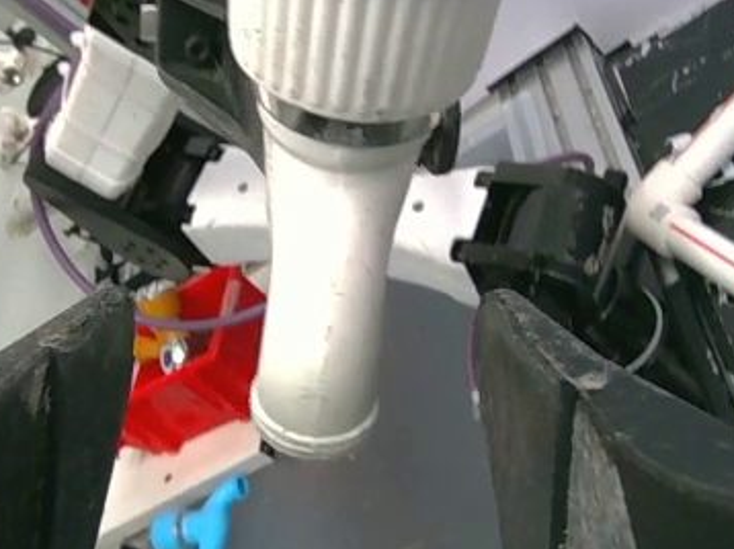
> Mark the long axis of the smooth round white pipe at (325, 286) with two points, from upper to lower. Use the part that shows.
(341, 120) and (309, 458)
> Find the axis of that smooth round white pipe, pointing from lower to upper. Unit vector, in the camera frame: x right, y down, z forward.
x=0.10, y=-0.96, z=-0.24
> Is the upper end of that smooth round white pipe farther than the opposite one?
No
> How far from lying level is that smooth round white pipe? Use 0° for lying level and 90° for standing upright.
35 degrees
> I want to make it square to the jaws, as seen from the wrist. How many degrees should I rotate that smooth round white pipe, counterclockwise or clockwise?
Turn it CCW by 7 degrees
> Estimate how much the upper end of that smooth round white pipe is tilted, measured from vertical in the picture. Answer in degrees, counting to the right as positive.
5
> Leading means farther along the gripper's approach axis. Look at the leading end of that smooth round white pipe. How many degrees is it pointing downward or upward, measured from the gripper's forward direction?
Up by 50 degrees
